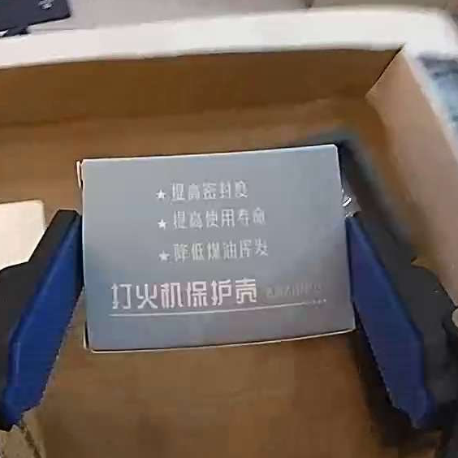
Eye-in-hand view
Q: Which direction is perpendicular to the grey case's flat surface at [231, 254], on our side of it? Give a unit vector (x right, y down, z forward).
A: x=0.10, y=-0.11, z=-0.99
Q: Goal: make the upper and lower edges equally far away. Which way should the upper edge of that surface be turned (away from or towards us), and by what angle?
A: Turn it towards us by 3 deg.
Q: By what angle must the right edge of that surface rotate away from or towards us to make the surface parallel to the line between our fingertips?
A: Turn it towards us by 4 deg.
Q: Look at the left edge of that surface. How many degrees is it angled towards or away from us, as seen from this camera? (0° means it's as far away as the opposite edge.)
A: Towards by 6 deg.
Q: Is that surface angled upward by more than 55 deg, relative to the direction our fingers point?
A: No.
